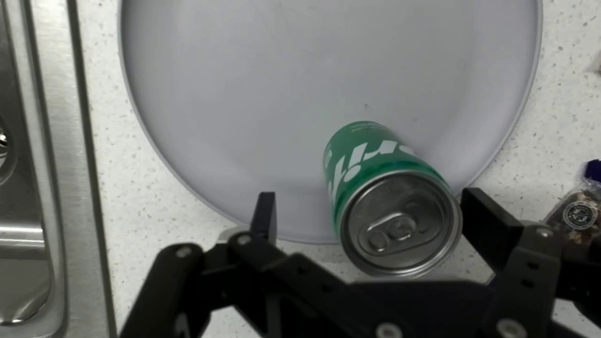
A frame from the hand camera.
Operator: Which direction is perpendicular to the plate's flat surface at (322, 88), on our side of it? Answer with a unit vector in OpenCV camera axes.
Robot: (0.00, 0.23, -0.97)
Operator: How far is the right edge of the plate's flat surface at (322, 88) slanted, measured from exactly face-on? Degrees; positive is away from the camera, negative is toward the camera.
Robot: 3
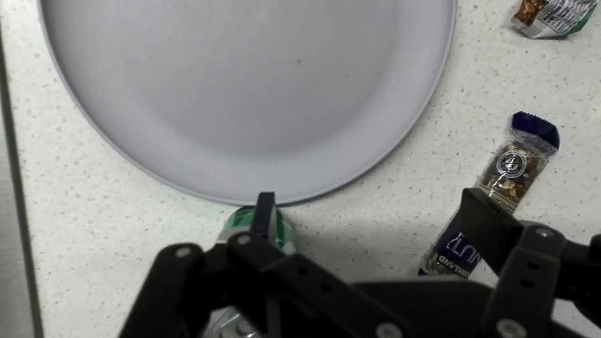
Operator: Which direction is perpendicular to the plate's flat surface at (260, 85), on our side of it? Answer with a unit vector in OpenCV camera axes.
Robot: (0.09, 0.15, -0.98)
